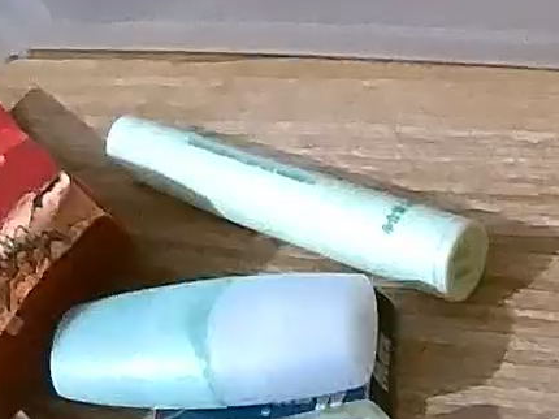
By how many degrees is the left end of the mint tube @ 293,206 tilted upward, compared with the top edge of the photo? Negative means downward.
20
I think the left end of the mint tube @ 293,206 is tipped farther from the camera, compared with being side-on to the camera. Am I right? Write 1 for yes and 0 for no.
1
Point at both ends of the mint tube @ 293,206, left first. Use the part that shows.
109,134 and 482,271
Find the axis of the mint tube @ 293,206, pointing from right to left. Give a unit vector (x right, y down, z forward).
x=-0.70, y=-0.25, z=0.67
